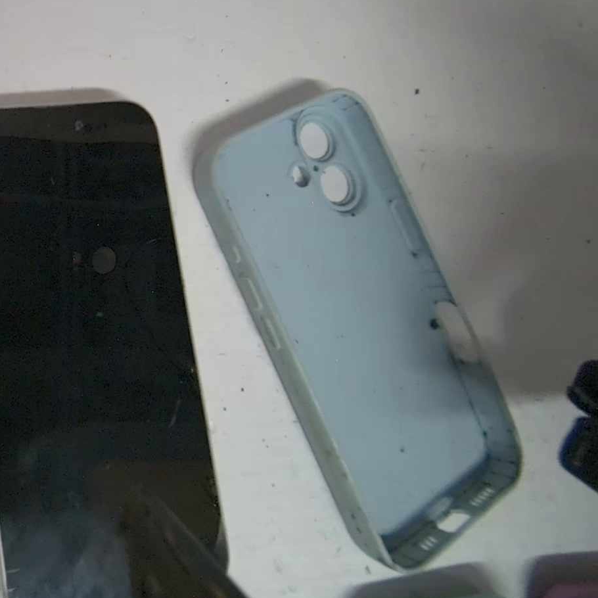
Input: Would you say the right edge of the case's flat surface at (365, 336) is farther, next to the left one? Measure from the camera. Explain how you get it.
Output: Normal (right, down, forward): x=0.74, y=-0.08, z=-0.67
Result: Yes.
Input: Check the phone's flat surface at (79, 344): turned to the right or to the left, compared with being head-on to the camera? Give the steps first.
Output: Normal (right, down, forward): x=0.70, y=-0.07, z=-0.71
Result: Right.
